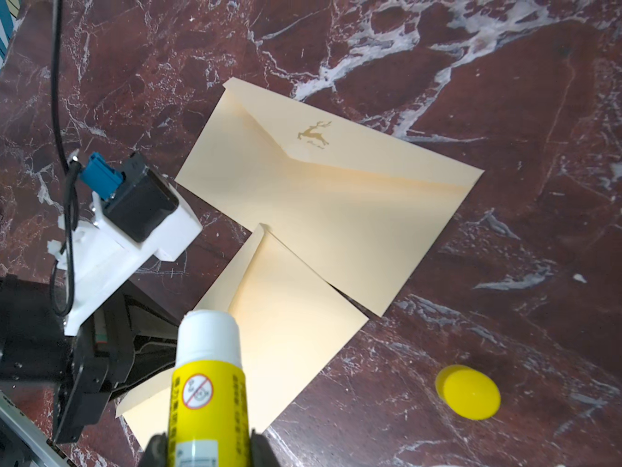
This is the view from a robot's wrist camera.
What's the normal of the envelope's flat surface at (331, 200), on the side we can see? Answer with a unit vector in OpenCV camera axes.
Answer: [-0.17, -0.24, -0.96]
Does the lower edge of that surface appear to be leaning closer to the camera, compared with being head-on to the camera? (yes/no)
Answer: Yes
